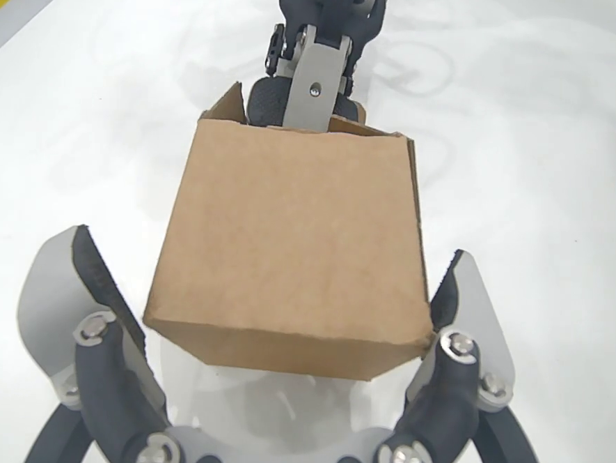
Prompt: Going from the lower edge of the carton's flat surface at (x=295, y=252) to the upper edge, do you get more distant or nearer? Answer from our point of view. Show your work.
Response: Normal (right, down, forward): x=0.07, y=-0.52, z=-0.85
Result: more distant

